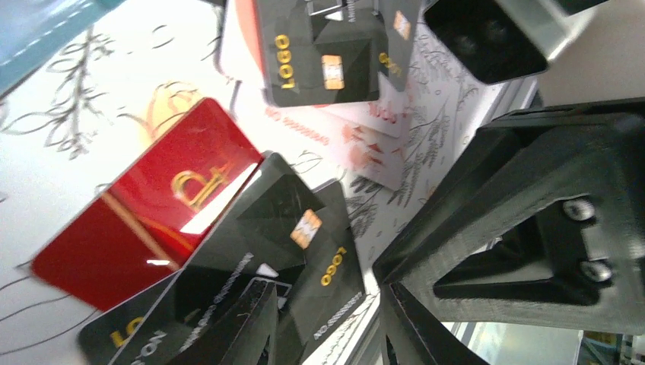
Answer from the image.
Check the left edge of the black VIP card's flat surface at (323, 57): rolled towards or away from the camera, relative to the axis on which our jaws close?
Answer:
Towards the camera
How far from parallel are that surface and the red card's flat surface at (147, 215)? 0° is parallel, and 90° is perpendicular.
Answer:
0 deg
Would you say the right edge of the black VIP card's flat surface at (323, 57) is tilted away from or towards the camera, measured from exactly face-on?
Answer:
Away from the camera
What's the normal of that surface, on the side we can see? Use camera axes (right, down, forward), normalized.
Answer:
(0.68, 0.06, -0.73)
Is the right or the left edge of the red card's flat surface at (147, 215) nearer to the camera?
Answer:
The left edge
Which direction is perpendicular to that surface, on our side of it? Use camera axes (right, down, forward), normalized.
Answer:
(0.69, 0.06, -0.72)
